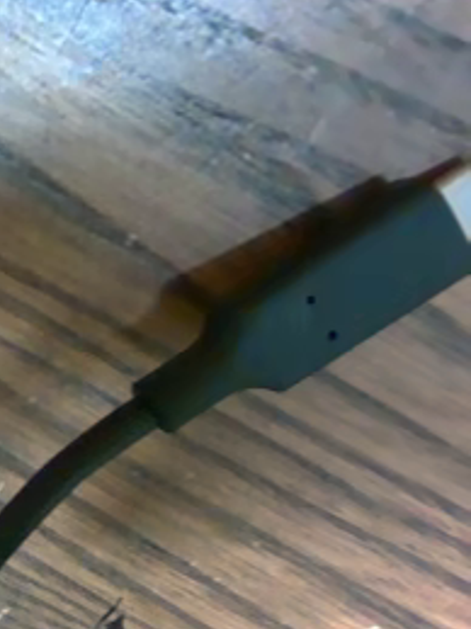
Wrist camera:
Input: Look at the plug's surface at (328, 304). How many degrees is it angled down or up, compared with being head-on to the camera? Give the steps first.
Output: Normal (right, down, forward): x=0.45, y=0.23, z=-0.86
Result: Down by 15 degrees
